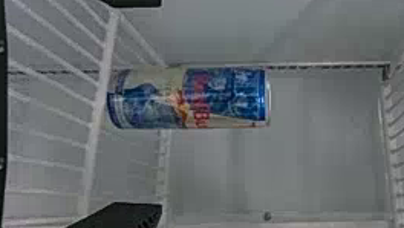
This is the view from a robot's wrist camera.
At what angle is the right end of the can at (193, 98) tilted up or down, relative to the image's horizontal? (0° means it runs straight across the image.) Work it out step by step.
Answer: Ends: right (268, 99); left (107, 98)
Result: 0°.
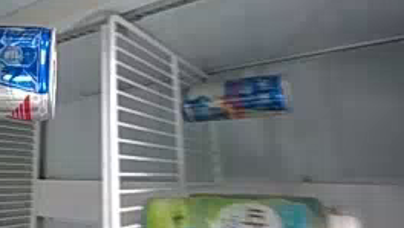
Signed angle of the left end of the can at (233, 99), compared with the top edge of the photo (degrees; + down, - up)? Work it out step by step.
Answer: Ends: left (182, 105); right (290, 92)
Result: 7
